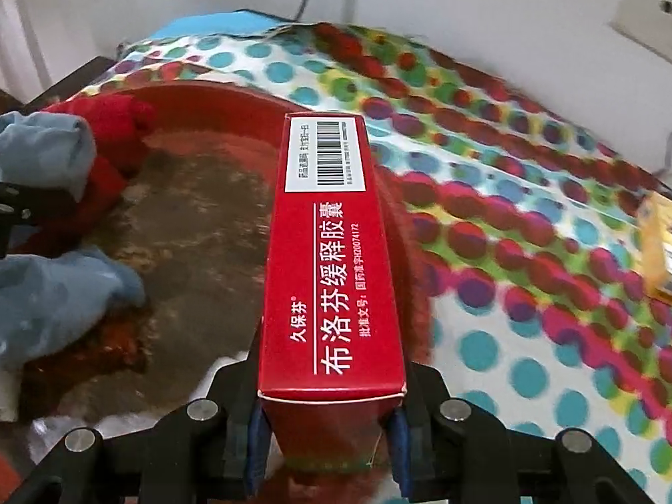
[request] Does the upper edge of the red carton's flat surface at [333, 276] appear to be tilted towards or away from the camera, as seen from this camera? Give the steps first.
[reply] Normal (right, down, forward): (0.02, -0.64, -0.77)
Result: away
